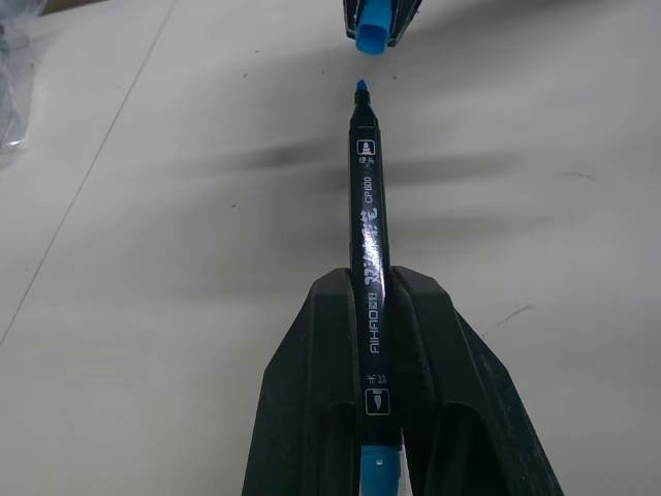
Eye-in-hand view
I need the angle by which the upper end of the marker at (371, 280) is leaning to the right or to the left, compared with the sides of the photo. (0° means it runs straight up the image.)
To the left by 2 deg
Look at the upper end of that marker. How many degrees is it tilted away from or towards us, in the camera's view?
Away from us by 31 deg
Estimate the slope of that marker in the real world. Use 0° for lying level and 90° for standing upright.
3 deg
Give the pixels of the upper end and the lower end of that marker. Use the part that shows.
(363, 81) and (379, 495)
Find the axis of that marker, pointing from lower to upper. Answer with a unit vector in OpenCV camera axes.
(0.01, -0.88, 0.48)
